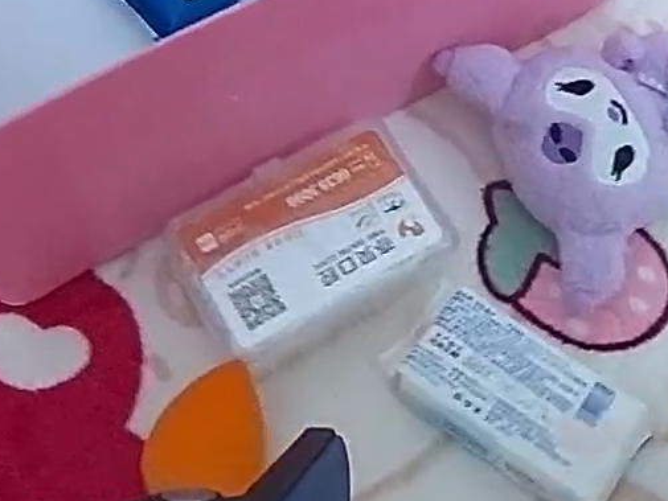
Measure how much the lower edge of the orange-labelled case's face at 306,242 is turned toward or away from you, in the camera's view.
21 degrees toward.
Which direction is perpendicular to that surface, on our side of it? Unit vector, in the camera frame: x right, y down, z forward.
x=0.03, y=-0.35, z=-0.94
